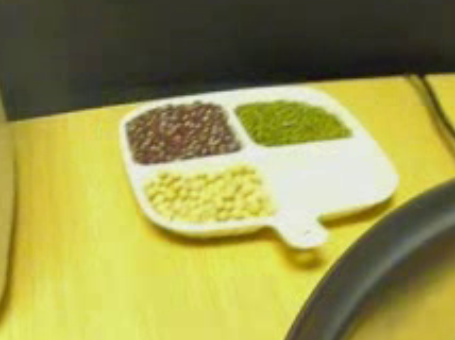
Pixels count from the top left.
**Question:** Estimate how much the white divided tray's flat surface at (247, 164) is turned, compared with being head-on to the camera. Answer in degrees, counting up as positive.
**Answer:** 54

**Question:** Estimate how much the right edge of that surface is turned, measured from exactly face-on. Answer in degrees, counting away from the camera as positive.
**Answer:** 2

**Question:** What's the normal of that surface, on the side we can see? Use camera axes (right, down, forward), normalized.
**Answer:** (0.00, -0.80, -0.60)

